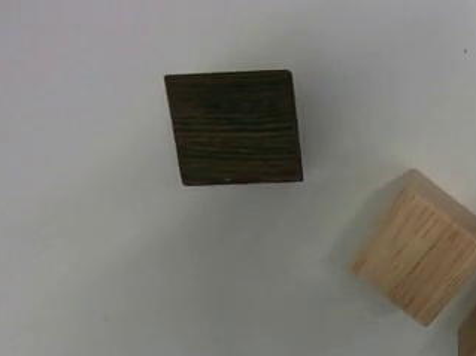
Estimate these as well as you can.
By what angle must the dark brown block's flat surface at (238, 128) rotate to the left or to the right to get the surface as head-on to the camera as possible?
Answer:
Turn it right by 18°.
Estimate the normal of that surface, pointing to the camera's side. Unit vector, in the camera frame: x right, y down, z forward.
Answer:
[-0.31, 0.15, -0.94]
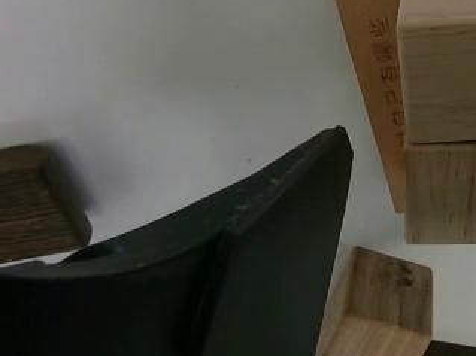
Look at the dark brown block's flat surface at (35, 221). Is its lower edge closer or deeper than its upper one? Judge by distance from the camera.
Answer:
Deeper.
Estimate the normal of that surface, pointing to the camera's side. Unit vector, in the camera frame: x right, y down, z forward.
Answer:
[-0.24, 0.55, -0.80]
